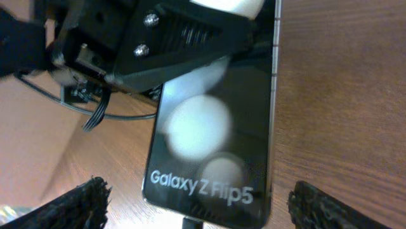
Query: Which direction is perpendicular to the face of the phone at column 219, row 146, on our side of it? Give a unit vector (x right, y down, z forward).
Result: x=-0.49, y=-0.25, z=-0.83
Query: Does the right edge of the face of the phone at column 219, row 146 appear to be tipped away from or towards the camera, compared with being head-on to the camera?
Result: Towards the camera
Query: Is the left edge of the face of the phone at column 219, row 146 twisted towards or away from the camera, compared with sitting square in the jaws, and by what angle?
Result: Away from the camera by 30 degrees
